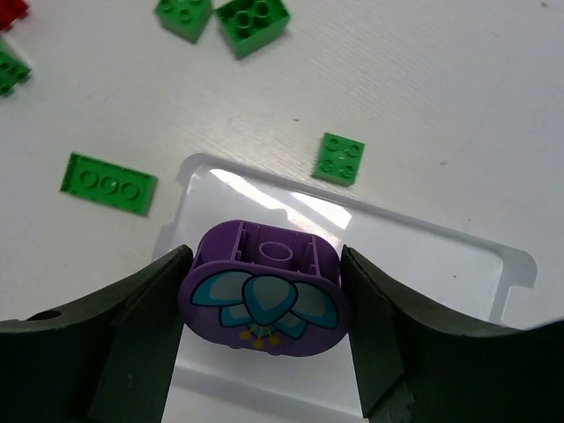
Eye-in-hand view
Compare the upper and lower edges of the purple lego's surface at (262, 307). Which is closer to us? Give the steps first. Normal (right, down, forward): [-0.02, 0.39, -0.92]
Result: upper
